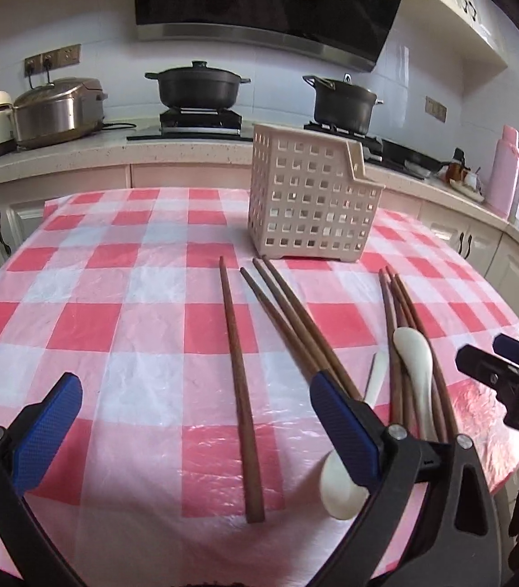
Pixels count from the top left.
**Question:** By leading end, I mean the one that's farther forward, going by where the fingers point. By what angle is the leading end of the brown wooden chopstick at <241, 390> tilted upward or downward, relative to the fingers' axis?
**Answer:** 24° up

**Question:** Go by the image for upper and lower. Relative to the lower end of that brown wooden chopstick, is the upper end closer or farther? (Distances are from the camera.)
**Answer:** farther

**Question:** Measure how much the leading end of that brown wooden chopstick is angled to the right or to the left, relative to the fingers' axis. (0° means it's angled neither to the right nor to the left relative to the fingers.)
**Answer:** 1° left

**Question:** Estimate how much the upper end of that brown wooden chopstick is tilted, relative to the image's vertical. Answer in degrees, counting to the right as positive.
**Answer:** -8

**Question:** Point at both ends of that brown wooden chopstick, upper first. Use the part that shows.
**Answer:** <220, 256> and <257, 522>

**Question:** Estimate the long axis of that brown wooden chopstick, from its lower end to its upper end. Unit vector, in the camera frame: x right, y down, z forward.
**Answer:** (-0.19, -0.62, 0.76)

